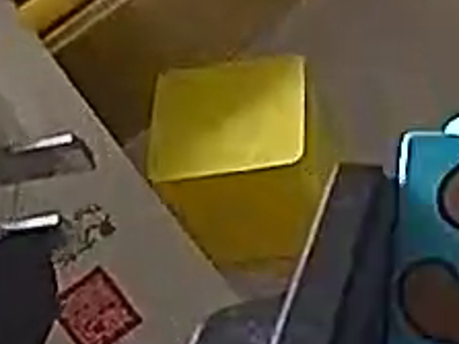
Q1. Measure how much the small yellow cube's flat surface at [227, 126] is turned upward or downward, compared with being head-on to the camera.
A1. up by 45 deg

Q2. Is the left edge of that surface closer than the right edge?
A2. no

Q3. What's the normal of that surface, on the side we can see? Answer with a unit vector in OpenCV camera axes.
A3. (-0.26, -0.66, -0.71)

